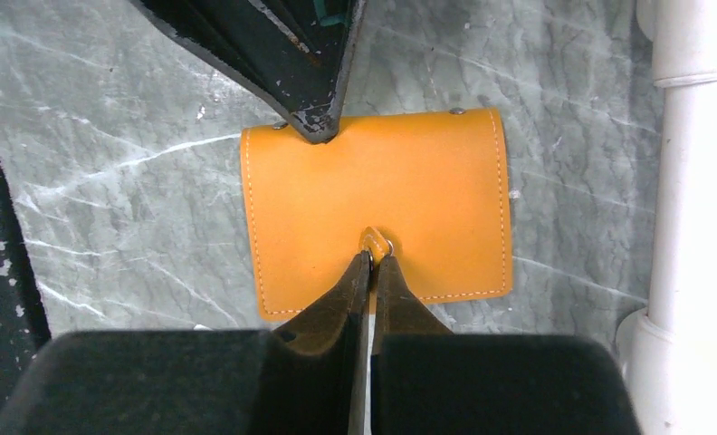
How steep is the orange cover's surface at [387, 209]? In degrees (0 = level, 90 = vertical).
8 degrees
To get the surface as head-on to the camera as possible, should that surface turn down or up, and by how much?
turn it 4 degrees up
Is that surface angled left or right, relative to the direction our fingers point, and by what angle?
5 degrees right
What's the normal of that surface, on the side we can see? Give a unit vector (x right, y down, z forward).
(-0.02, 0.09, -1.00)
